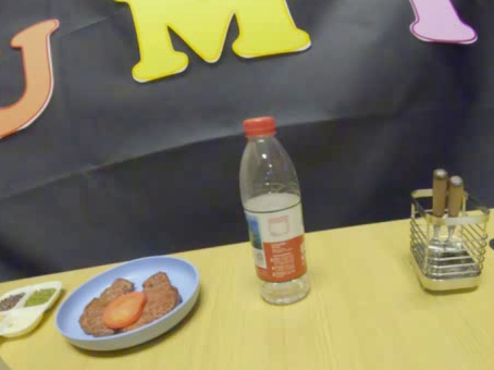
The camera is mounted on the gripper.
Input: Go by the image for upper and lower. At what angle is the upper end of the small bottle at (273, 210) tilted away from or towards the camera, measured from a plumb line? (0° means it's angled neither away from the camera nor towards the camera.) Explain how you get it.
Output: Ends: upper (260, 117); lower (284, 304)
Axis, lower to upper (right, down, forward): (-0.13, -0.98, -0.13)
Up: (-0.20, -0.96, -0.19)
Result: 4 deg away.
